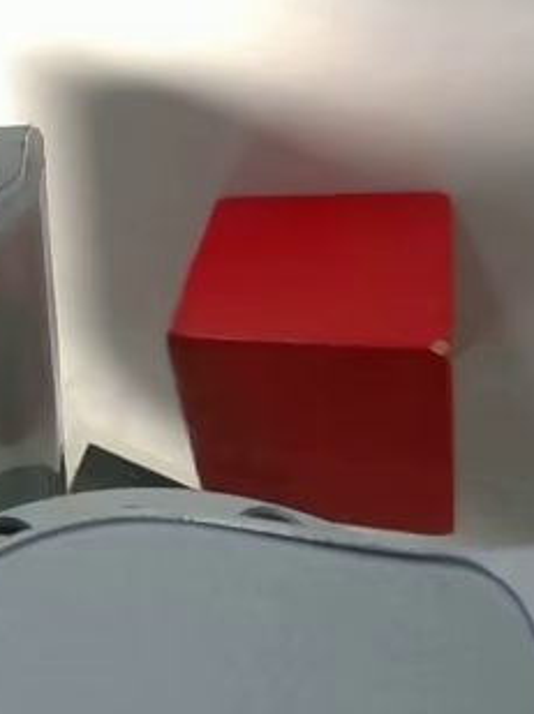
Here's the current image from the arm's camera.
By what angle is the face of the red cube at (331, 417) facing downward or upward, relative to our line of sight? 45 degrees downward
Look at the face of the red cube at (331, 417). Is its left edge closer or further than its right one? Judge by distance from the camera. further
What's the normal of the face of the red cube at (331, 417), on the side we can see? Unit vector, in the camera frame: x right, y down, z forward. x=-0.16, y=0.66, z=-0.74
